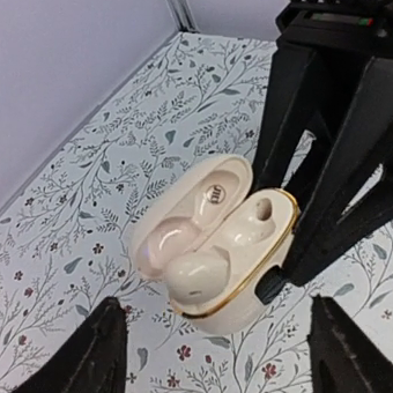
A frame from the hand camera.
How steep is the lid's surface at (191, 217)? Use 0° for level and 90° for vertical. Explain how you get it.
Normal (right, down, forward): (0.52, 0.20, -0.83)
Up: (-0.31, -0.57, -0.76)
Result: 69°.
